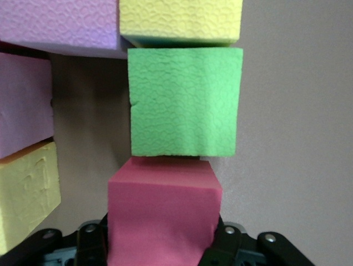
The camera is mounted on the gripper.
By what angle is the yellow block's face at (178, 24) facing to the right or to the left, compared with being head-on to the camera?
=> left by 1°
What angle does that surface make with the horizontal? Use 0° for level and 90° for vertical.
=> 1°
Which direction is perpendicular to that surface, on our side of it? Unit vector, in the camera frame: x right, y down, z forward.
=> (-0.02, 0.22, -0.97)
